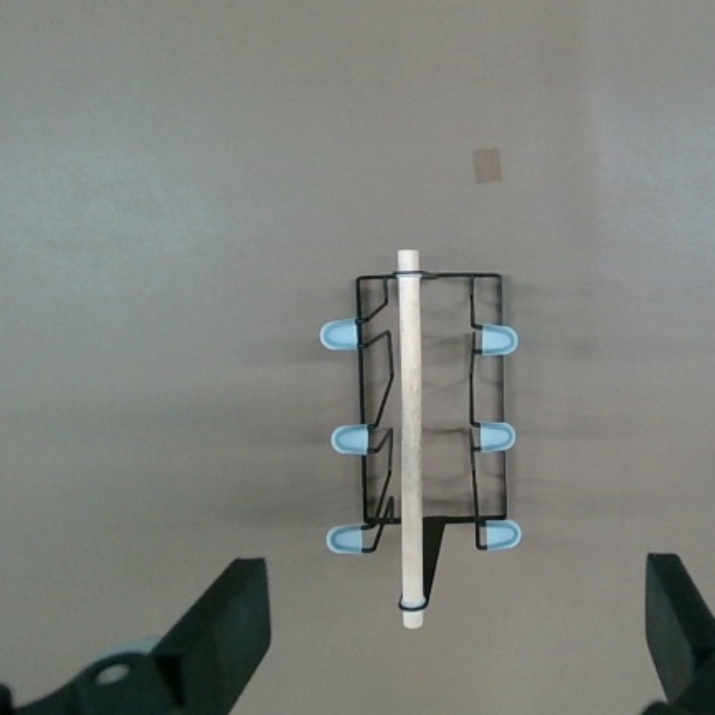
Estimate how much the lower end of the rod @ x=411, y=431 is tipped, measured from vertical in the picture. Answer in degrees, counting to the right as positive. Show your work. Ends: lower x=413, y=628; upper x=410, y=250
Result: 0
